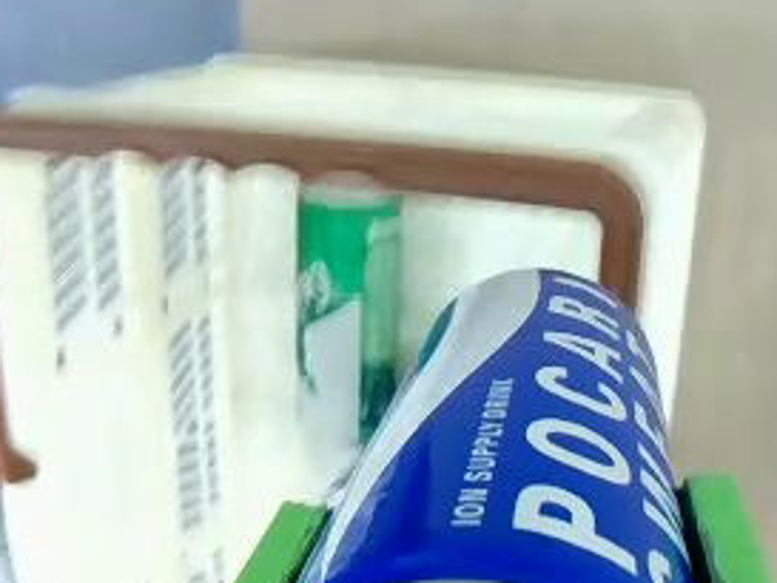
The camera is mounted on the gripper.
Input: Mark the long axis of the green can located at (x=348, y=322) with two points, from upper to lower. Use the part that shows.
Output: (x=354, y=174) and (x=344, y=470)
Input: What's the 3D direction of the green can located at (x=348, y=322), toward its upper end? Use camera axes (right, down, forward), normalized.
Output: [0.05, -0.93, -0.37]
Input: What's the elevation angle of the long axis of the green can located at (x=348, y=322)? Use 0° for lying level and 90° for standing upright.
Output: 2°.
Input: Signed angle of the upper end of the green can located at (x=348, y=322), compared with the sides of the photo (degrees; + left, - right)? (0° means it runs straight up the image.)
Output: -2
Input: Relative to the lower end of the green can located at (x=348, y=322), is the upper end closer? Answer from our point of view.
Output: Yes.
